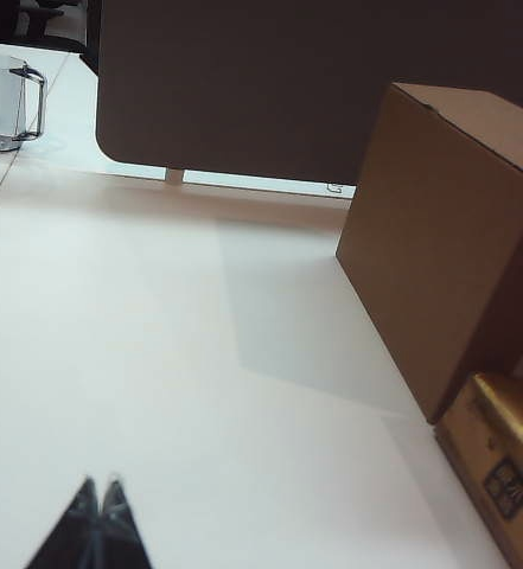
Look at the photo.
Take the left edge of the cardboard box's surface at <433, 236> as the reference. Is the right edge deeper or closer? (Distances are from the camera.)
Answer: Closer
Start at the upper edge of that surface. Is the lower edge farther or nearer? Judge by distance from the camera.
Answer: Nearer
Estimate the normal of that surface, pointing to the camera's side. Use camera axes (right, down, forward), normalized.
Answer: x=-0.97, y=-0.08, z=-0.23
